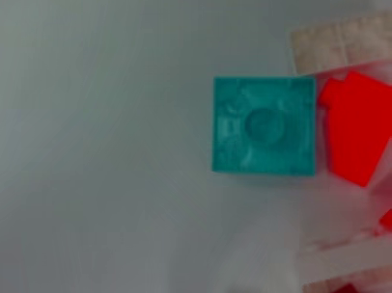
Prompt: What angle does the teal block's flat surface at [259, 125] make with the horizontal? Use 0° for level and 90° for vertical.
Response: 1 degree.

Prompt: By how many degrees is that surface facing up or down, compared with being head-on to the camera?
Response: 5 degrees up.

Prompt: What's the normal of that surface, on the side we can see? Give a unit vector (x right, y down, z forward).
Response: x=-0.07, y=-0.06, z=-1.00

